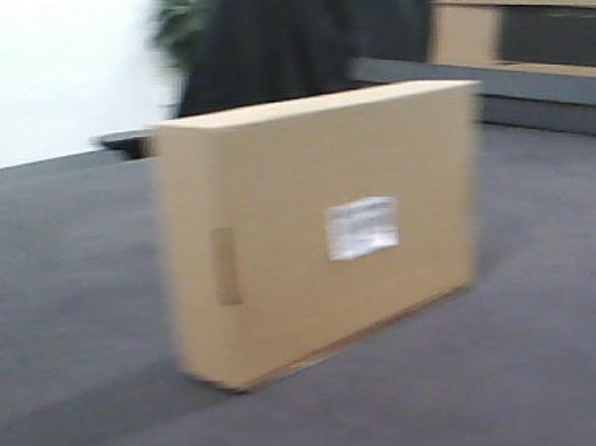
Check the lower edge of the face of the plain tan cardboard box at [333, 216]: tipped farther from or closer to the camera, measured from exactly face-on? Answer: Farther
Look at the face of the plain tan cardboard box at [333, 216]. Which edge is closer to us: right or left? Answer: Left
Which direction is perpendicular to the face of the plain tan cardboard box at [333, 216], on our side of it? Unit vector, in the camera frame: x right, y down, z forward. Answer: (0.68, 0.20, -0.71)
